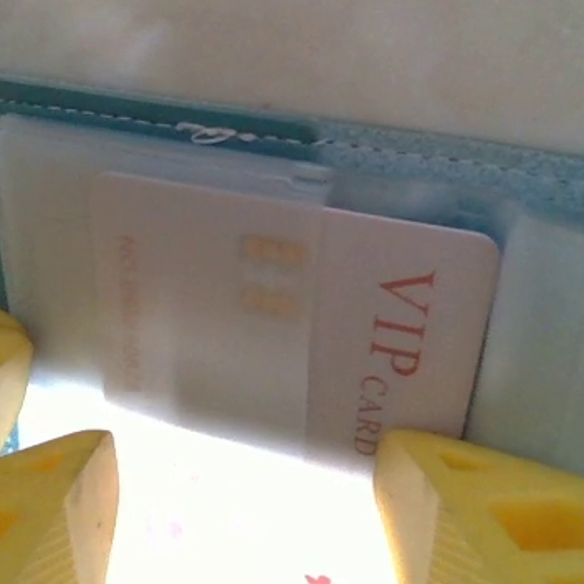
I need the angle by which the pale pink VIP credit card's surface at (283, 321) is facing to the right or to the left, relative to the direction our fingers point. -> 20 degrees left.
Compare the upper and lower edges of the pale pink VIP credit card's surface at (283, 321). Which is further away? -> Lower.
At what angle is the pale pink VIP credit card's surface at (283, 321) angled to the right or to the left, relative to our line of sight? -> 19 degrees left.
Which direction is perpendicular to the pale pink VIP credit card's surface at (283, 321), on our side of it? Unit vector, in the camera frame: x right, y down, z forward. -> (-0.28, 0.43, -0.86)
